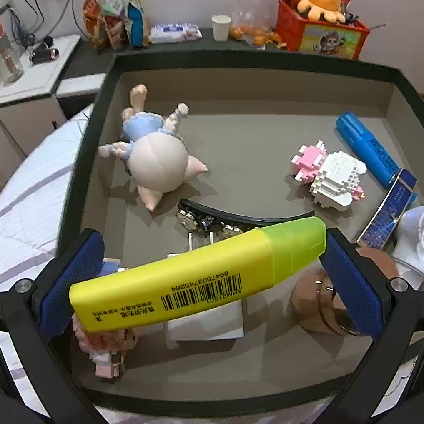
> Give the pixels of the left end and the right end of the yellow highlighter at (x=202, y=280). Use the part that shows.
(x=71, y=309) and (x=327, y=230)
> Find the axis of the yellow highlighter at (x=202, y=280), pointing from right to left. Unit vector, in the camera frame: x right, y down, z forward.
[-0.94, 0.28, -0.19]
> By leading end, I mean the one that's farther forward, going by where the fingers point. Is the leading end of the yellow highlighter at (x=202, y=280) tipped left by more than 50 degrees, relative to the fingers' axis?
No.
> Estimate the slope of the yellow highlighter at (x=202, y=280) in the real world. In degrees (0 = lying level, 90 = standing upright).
2 degrees.
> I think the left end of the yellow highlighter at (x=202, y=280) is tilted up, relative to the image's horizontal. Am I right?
No.
